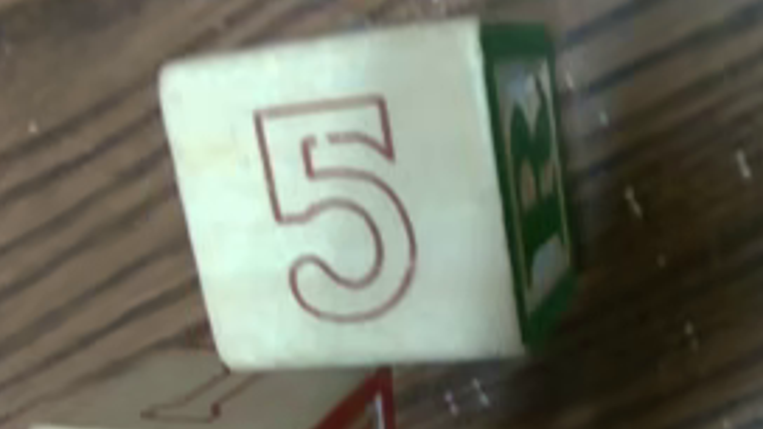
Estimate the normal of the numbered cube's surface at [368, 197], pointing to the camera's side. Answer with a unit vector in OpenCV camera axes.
(-0.37, 0.16, -0.91)

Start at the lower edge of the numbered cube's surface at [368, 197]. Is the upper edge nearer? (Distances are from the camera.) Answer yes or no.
yes

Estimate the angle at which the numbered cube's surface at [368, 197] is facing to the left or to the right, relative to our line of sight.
23 degrees to the left

